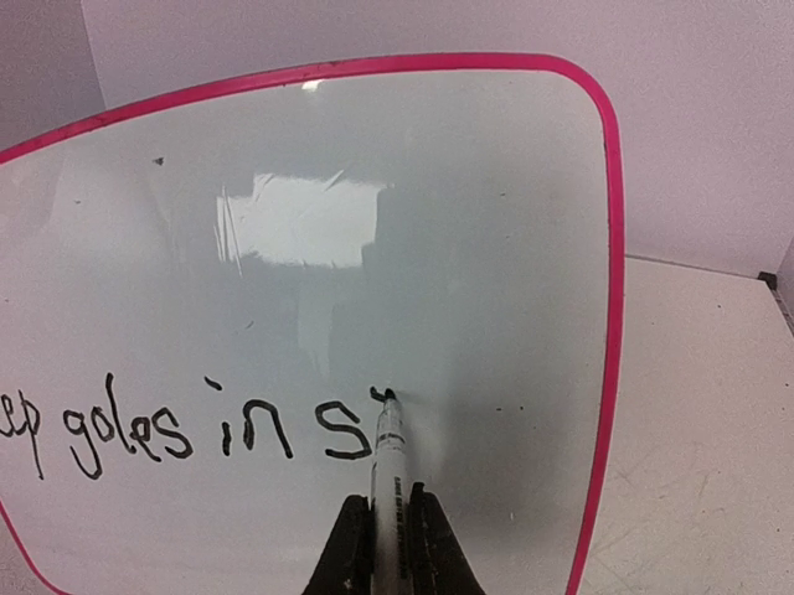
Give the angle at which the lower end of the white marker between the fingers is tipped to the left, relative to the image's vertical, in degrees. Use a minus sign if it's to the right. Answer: -1
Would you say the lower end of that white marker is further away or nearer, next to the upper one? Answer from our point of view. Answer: nearer
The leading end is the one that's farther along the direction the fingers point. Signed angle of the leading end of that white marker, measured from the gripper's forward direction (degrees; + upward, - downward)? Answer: -18
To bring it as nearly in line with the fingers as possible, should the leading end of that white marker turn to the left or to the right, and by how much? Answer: 0°
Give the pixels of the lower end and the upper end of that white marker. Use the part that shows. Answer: [390, 594] and [388, 388]
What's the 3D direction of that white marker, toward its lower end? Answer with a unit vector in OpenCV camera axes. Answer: (0.02, 0.14, -0.99)
